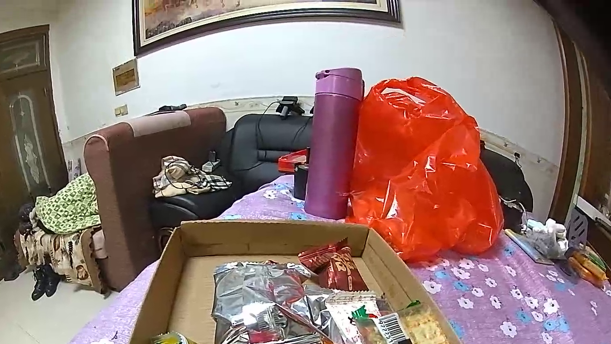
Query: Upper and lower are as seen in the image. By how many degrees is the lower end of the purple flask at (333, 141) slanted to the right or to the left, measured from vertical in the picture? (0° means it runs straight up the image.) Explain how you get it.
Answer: Ends: lower (324, 217); upper (339, 65)
Result: Left by 6°
